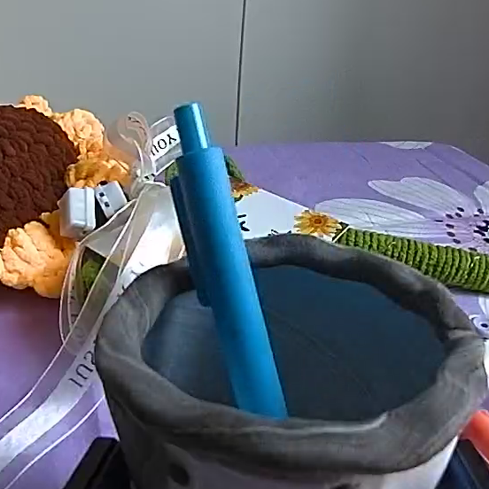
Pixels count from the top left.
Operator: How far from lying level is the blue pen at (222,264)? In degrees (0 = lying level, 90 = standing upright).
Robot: 56 deg
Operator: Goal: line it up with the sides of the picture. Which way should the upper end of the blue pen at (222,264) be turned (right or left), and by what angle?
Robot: turn it 14 deg right
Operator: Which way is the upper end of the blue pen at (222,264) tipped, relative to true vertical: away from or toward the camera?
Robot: away
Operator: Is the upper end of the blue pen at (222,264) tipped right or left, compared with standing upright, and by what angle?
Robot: 18 deg left
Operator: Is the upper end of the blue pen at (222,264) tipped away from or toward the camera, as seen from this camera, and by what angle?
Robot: 0 deg
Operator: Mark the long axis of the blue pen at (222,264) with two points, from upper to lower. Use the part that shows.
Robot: (183,104) and (265,423)
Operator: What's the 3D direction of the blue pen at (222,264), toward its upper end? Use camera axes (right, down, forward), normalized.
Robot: (-0.25, -0.97, 0.03)
